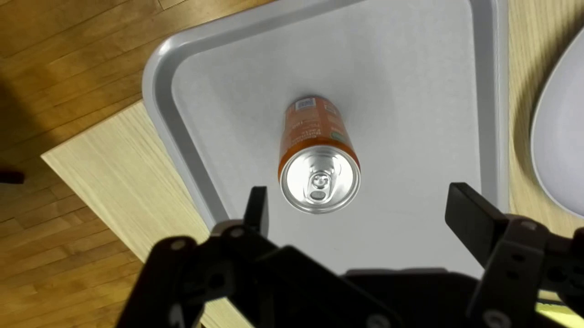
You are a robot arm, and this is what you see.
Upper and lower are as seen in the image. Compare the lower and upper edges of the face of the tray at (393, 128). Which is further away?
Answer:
the lower edge
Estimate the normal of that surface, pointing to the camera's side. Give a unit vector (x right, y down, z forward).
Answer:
x=0.00, y=0.46, z=-0.89
